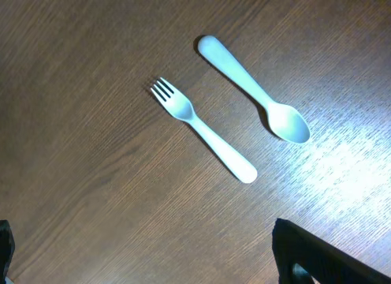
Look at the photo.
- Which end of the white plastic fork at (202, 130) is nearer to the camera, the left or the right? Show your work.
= Ends: right (254, 180); left (154, 83)
Axis, left to right (right, down, forward): [0.69, 0.69, 0.21]
Result: Left
